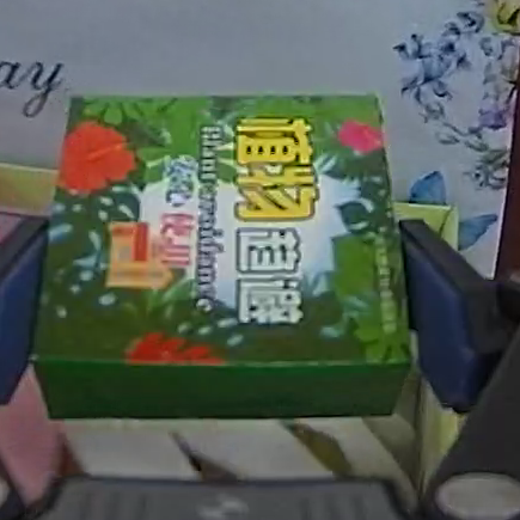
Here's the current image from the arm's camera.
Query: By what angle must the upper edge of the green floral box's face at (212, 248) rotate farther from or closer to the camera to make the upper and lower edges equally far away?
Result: turn it 33 degrees closer to the camera
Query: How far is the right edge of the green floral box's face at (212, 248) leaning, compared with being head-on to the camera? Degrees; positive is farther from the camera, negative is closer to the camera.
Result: -2
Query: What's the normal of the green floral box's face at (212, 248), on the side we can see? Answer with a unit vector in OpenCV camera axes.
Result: (0.00, -0.54, -0.84)
